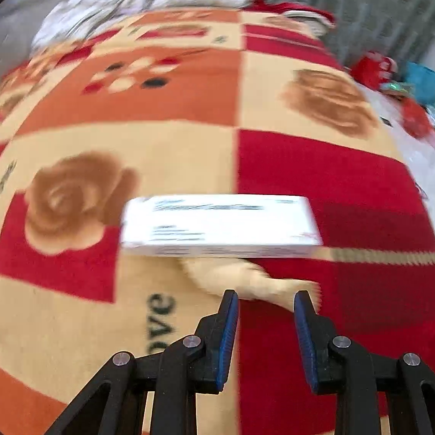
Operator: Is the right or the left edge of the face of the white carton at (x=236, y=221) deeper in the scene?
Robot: Right
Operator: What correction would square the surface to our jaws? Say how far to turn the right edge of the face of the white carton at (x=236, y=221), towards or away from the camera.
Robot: Turn it 12° towards the camera
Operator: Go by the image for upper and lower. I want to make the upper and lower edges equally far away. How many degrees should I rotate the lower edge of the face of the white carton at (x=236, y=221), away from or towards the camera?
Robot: Turn it 43° away from the camera
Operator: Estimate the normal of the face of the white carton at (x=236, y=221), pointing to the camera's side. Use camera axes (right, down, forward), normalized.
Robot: (0.08, -0.68, -0.73)
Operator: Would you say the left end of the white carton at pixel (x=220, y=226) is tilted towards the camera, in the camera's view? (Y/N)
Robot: Y
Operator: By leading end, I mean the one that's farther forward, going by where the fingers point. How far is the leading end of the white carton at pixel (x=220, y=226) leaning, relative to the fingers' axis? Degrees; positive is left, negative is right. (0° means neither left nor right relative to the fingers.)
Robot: -73
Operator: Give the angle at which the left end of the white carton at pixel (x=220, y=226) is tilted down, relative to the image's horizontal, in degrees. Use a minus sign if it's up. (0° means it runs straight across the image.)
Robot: 3
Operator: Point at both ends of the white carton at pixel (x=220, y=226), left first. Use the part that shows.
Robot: (x=120, y=232) and (x=321, y=222)
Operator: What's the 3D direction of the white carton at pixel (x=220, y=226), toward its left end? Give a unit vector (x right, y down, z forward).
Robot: (-0.99, 0.04, -0.11)
